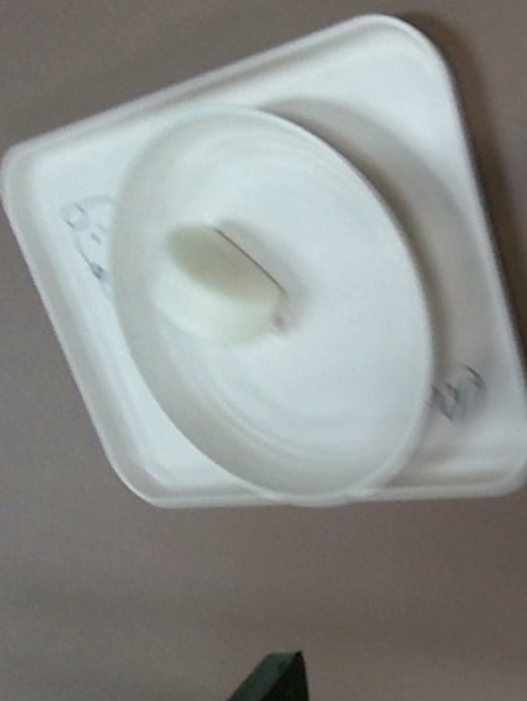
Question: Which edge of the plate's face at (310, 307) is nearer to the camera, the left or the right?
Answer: right

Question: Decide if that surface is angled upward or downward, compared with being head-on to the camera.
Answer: down

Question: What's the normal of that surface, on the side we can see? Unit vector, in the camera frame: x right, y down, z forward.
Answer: (-0.67, 0.30, -0.68)

